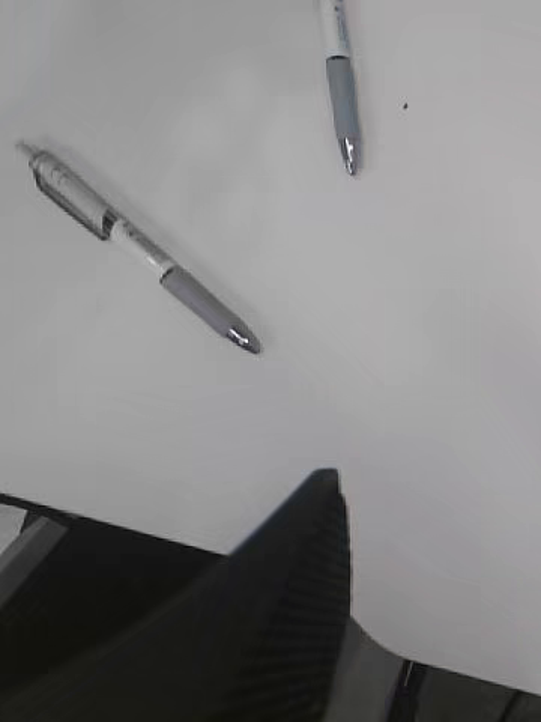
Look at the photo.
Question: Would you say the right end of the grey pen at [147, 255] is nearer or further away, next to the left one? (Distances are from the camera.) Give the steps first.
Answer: Ends: right [260, 350]; left [16, 145]
Axis, left to right (right, down, forward): (0.73, 0.64, -0.24)
Result: Nearer

